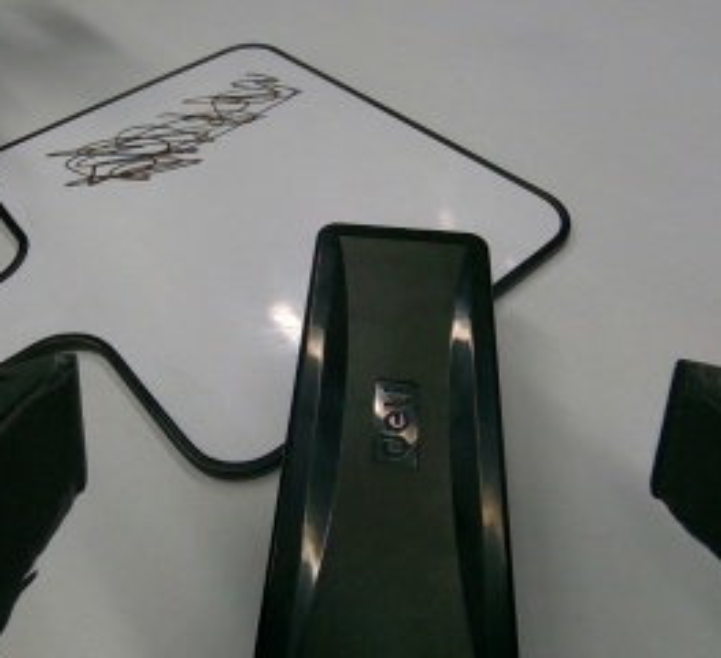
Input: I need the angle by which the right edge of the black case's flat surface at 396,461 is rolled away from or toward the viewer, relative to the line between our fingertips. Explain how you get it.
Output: Normal (right, down, forward): [0.03, -0.57, -0.82]
Line between the fingertips: [1.00, 0.01, 0.10]
Result: Toward by 3°.
